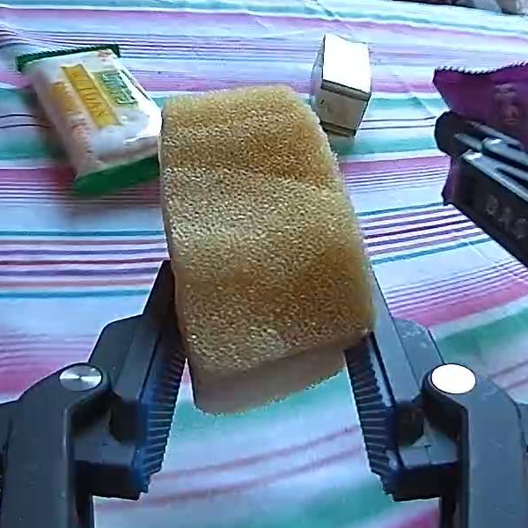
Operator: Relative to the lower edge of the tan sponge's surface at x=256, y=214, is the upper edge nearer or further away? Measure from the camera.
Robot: Further away
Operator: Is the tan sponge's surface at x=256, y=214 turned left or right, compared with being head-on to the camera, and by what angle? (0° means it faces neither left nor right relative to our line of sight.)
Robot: Right by 8°
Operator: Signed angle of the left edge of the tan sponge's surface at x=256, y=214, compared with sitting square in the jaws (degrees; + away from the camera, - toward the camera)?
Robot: -6
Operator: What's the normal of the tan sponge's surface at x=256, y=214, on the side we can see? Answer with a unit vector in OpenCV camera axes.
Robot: (0.12, -0.46, -0.88)
